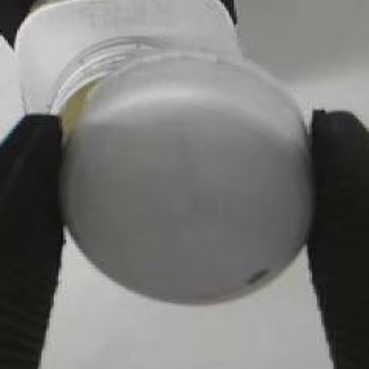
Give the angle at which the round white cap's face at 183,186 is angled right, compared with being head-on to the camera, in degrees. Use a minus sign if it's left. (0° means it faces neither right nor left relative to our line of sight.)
-1

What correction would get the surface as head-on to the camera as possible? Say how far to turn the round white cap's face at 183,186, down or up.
turn it up by 19°

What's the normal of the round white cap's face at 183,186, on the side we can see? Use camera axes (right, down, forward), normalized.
(-0.02, 0.32, -0.95)

